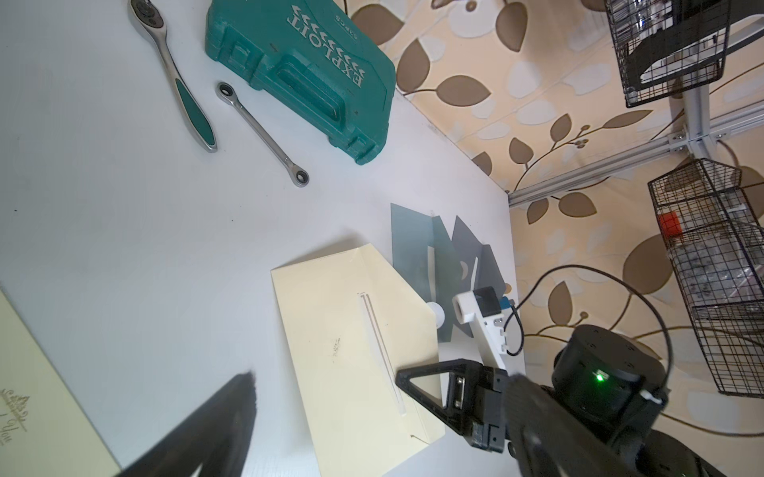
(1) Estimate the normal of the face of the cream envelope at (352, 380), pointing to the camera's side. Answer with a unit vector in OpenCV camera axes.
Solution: x=0.21, y=-0.30, z=-0.93
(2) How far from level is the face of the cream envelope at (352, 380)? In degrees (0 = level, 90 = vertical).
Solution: 29 deg.
